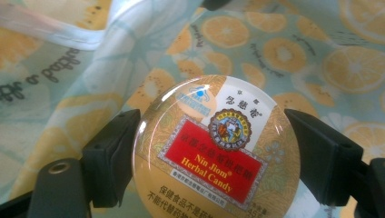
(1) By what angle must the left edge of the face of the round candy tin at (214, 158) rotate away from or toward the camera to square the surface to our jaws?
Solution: Turn it 2° away from the camera.
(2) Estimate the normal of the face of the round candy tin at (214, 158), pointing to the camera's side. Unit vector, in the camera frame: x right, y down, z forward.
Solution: x=0.03, y=-0.14, z=-0.99
